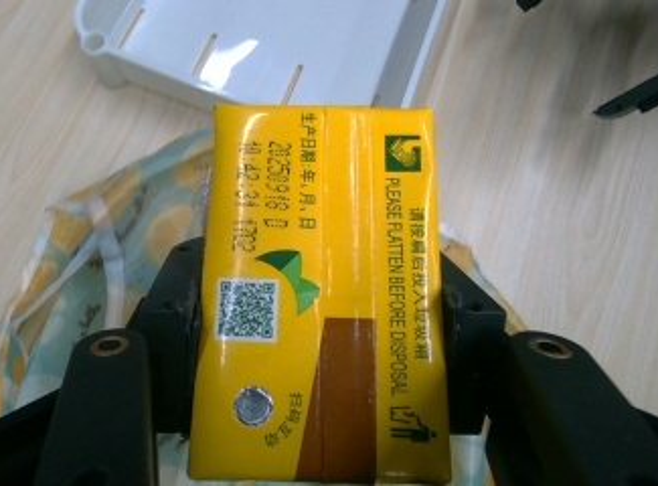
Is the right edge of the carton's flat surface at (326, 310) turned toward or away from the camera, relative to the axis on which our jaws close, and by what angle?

1 deg away.

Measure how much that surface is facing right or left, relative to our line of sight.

9 deg right.

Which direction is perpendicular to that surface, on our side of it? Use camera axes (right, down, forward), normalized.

(0.16, -0.25, -0.96)

